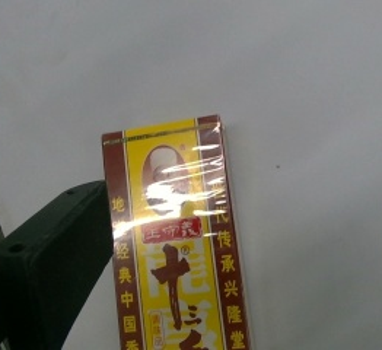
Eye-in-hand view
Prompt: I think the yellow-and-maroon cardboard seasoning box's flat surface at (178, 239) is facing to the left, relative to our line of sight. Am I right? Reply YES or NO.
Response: YES

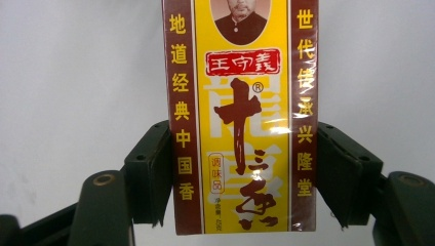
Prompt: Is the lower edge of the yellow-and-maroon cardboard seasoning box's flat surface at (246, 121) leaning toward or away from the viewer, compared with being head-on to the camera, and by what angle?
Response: Away from the viewer by 6°

